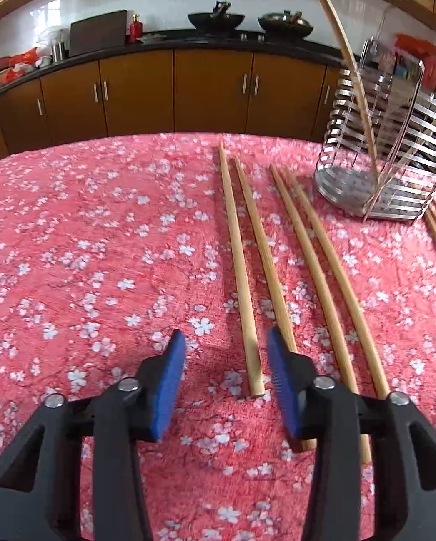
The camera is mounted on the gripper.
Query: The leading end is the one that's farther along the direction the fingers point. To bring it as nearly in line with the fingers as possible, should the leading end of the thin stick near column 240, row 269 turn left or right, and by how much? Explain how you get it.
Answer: Ends: upper column 220, row 142; lower column 258, row 396
Axis, lower to upper (right, down, forward): [-0.06, -0.78, 0.62]
Fingers: [0.02, -0.26, 0.96]
Result: Turn it 6° right
